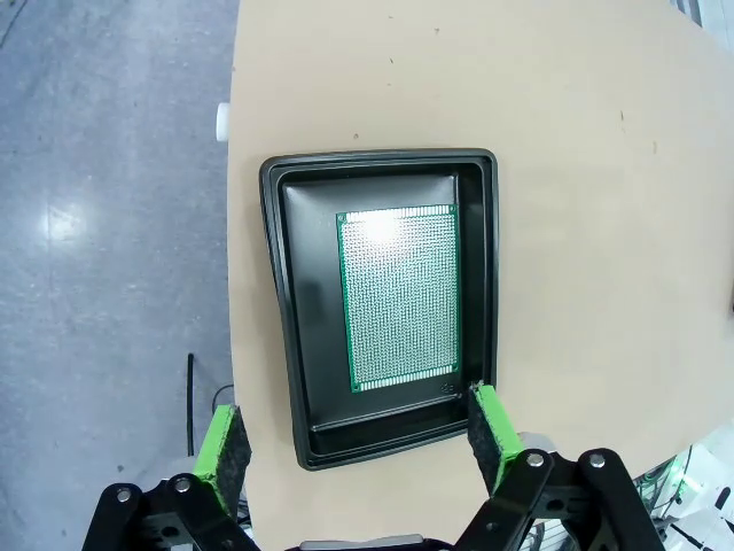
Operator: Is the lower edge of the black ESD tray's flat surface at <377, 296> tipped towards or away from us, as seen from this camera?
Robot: away
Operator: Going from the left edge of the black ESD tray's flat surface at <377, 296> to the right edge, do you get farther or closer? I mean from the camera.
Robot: farther
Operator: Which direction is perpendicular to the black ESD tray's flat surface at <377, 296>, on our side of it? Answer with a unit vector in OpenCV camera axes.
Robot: x=0.29, y=0.19, z=-0.94
